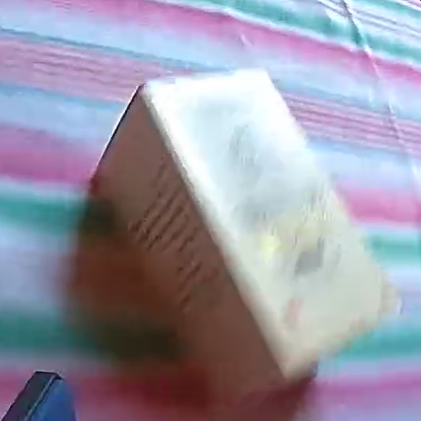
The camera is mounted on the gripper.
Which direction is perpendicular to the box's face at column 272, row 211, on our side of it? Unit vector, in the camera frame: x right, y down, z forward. (0.36, -0.46, -0.82)
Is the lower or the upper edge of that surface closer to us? Lower.
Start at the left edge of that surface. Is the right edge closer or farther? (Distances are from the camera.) Farther.
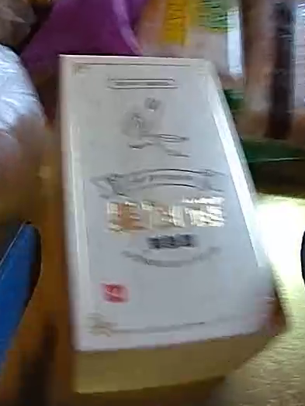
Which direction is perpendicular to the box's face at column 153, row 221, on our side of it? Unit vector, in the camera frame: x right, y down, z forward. (0.12, -0.46, -0.88)
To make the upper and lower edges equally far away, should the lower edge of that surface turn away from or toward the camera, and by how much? Turn it away from the camera by 25 deg.
